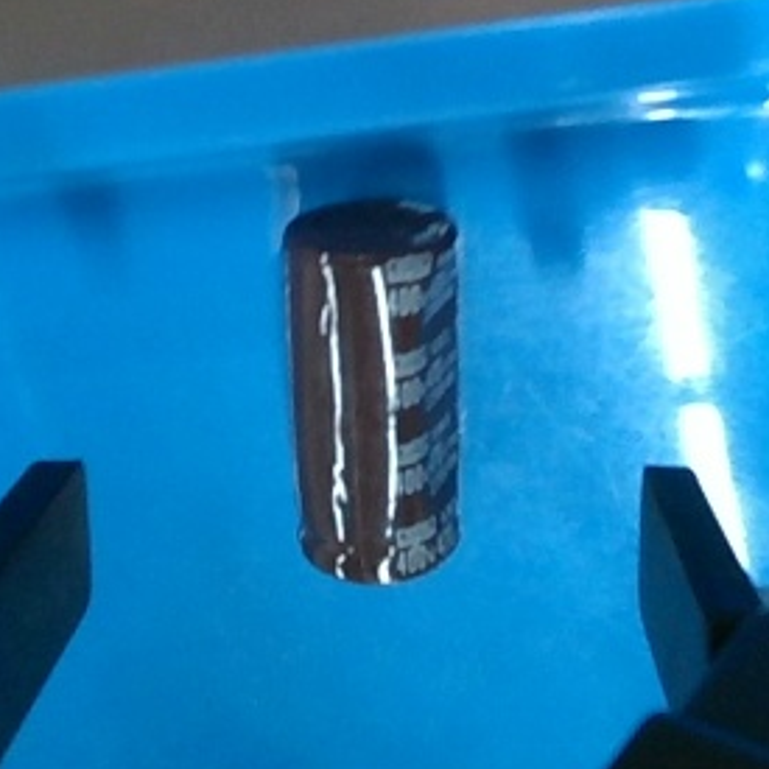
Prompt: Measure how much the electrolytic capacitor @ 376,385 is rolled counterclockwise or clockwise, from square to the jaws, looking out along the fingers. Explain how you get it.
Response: Ends: lower 383,584; upper 369,199
Axis, upper to lower (right, down, forward): (0.03, 0.88, 0.48)
Fingers: (0.04, -0.32, 0.95)
Result: 0°

